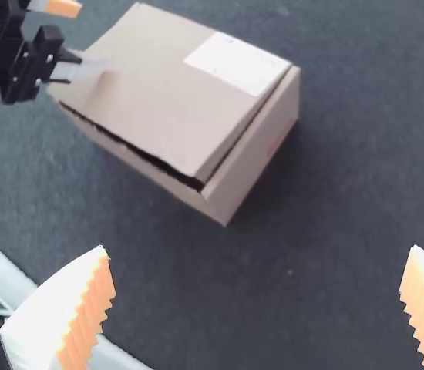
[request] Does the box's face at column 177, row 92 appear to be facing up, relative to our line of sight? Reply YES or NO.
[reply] YES
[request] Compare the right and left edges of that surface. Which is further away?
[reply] left
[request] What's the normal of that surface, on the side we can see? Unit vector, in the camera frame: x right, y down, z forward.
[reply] x=-0.18, y=-0.33, z=-0.93
